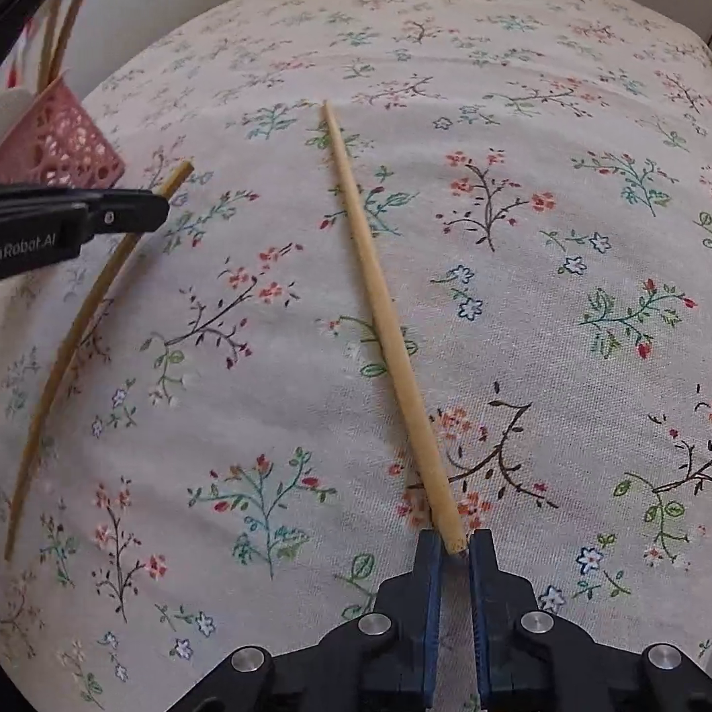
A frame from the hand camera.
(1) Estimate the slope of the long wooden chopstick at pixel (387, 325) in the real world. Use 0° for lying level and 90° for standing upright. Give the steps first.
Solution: Ends: upper (327, 100); lower (457, 552)
Axis, lower to upper (right, down, forward): (-0.23, -0.88, 0.41)
Up: (-0.22, -0.36, -0.91)
Result: 0 degrees
